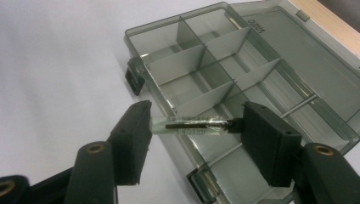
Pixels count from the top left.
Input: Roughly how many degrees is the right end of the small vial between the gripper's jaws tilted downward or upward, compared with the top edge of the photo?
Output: 1° upward
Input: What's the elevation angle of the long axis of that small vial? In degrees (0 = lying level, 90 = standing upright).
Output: 9°
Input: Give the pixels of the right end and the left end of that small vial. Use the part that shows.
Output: (230, 125) and (150, 126)
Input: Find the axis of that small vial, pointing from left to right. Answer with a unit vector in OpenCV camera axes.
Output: [1.00, -0.02, -0.04]
